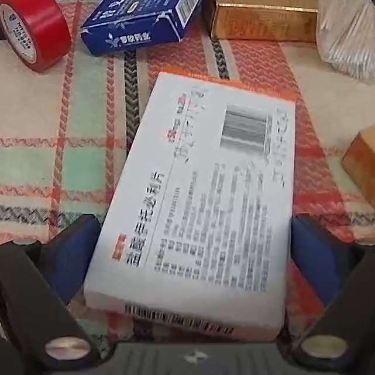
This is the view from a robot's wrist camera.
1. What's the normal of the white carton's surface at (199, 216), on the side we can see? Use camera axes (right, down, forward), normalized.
[0.08, -0.55, -0.83]
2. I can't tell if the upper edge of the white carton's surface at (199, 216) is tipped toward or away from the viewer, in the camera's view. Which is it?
Away.
